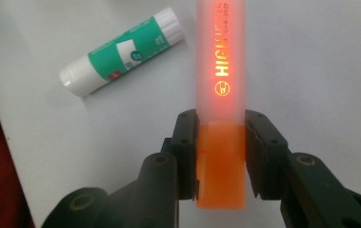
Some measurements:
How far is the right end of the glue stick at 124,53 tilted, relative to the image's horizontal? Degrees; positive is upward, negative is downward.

30

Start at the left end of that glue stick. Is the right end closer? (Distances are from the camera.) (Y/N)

Y

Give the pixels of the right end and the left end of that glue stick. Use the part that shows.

178,21 and 65,87

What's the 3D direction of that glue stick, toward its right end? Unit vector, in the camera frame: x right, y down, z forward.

(0.87, -0.49, -0.12)

